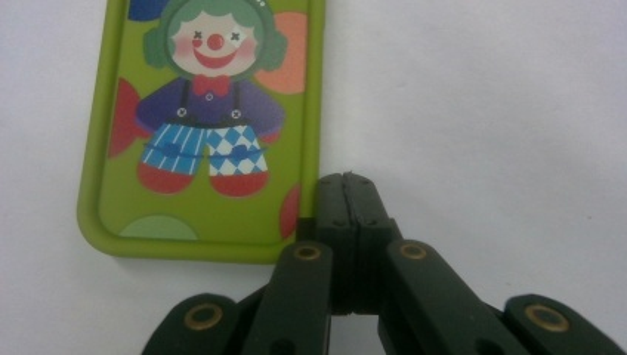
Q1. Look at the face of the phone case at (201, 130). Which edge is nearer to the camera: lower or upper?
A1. lower

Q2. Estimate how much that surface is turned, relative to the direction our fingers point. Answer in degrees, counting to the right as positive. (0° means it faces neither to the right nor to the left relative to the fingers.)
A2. 0

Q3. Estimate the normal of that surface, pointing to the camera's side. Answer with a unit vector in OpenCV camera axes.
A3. x=0.01, y=-0.11, z=-0.99

